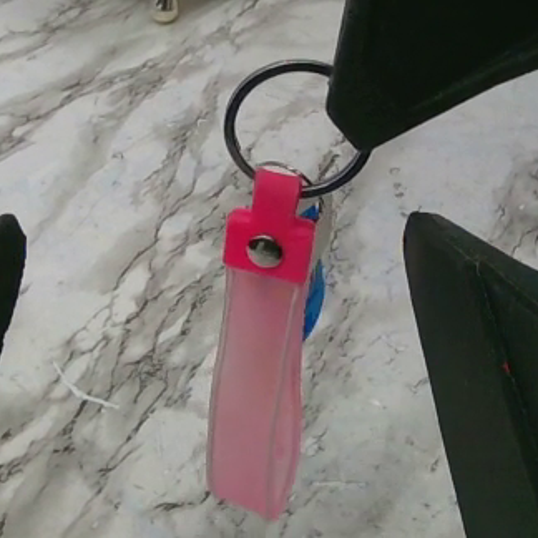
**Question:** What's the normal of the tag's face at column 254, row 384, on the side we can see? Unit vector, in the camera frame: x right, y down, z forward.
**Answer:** x=-0.25, y=0.59, z=-0.77

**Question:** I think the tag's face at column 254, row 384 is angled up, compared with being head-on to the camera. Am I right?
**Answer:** No

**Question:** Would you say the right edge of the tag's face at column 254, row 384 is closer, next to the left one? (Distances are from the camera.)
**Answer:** Yes

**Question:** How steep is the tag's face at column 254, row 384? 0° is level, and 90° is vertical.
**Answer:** 76°

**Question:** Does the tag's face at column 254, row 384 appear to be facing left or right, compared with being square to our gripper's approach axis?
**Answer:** Left

